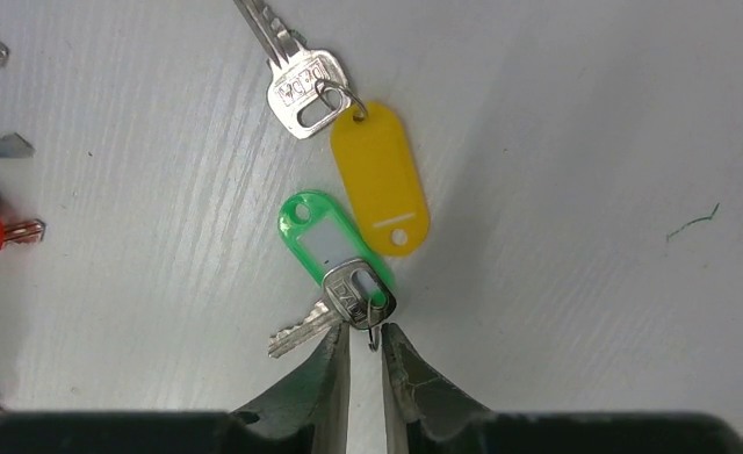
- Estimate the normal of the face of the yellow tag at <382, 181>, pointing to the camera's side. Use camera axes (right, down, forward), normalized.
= [-0.13, 0.27, -0.96]
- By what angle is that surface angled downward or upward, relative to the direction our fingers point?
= Up by 29°
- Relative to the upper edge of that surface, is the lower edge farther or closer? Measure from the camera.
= Farther
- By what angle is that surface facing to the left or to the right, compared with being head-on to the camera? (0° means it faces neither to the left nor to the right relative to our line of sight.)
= Left by 6°
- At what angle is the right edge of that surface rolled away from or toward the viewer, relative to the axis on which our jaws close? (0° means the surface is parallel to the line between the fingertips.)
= Toward by 8°
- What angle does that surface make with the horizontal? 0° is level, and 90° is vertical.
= 4°
